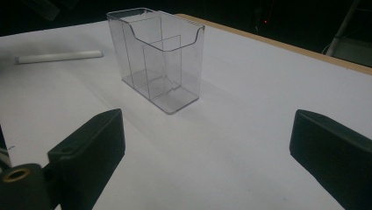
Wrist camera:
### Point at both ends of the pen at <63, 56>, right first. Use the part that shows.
<102, 53> and <14, 60>

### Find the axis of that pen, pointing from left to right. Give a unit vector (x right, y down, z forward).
(0.96, -0.14, 0.23)

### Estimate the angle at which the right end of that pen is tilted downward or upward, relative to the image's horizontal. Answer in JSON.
{"direction": "up", "degrees": 4}

